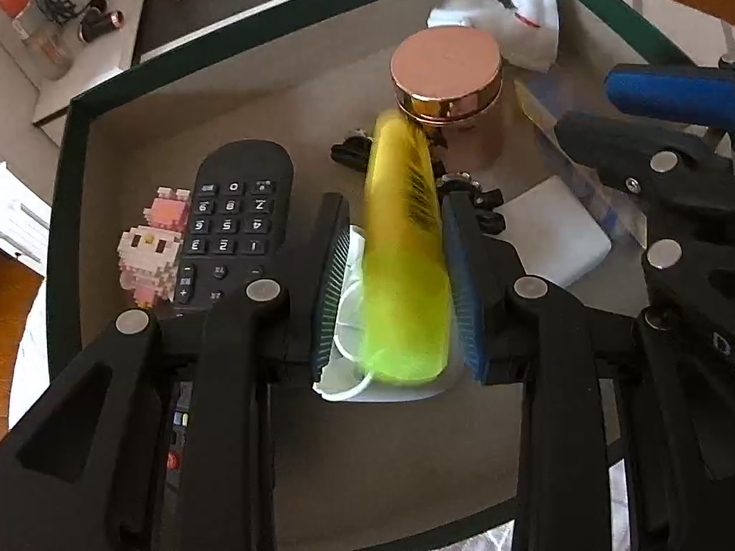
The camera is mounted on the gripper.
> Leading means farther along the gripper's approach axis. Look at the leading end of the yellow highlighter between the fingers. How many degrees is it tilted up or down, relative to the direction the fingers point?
up by 15 deg
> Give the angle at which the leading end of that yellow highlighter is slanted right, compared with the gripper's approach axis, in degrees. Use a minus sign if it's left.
1
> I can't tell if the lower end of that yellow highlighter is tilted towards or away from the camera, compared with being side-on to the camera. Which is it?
towards
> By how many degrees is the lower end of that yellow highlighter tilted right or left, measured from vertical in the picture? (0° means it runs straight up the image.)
right by 1 deg
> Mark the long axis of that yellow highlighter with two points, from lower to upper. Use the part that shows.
(405, 383) and (401, 110)
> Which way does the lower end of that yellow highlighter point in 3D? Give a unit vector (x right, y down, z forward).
(-0.05, 0.81, -0.59)
